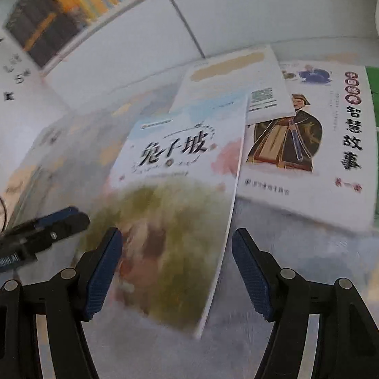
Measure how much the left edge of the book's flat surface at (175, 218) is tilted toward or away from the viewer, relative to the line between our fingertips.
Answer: 29° away
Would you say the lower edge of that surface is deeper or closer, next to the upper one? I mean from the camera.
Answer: closer
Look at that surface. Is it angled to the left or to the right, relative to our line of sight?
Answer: left
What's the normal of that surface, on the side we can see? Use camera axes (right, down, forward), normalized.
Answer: [-0.43, -0.51, -0.75]
